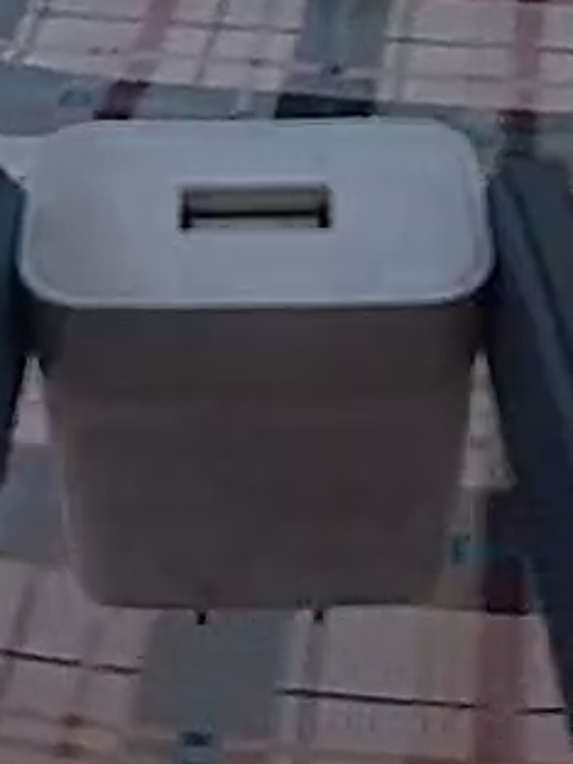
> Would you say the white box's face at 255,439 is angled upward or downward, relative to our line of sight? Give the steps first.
Normal (right, down, forward): x=0.01, y=0.77, z=-0.63
Result: downward
